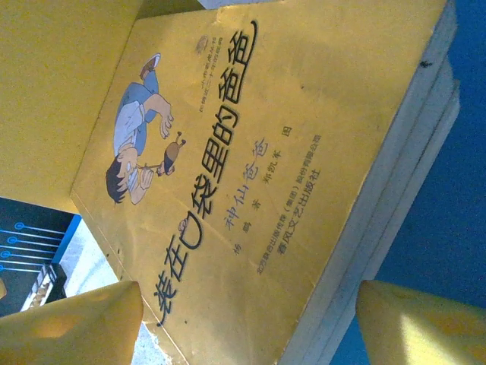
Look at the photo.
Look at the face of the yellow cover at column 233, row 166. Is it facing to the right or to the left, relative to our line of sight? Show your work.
Normal (right, down, forward): x=-0.67, y=-0.22, z=-0.71
Result: To the left
